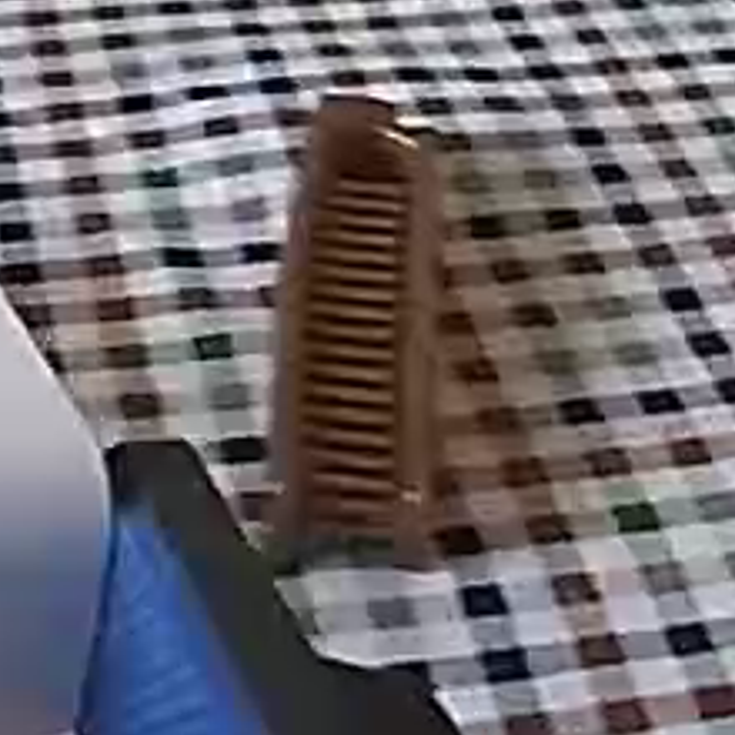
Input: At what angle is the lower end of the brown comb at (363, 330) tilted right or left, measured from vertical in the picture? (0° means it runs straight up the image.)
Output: Left by 4°
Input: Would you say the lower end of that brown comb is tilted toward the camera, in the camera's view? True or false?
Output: True
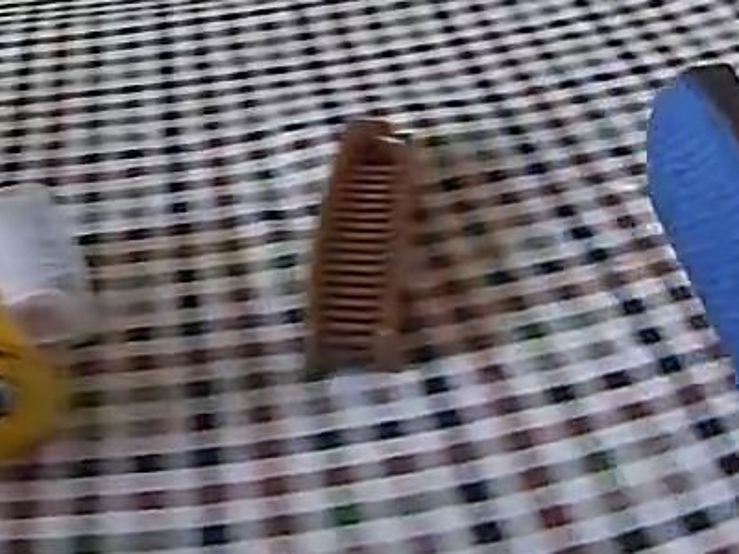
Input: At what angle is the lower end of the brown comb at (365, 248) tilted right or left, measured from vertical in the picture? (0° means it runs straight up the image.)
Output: Left by 7°
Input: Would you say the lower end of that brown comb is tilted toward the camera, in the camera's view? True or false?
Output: True
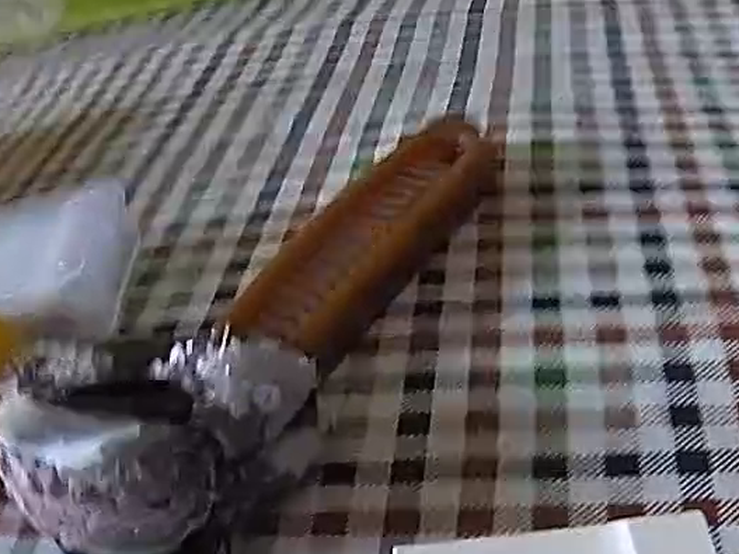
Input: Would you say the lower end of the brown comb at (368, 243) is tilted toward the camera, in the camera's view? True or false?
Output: True
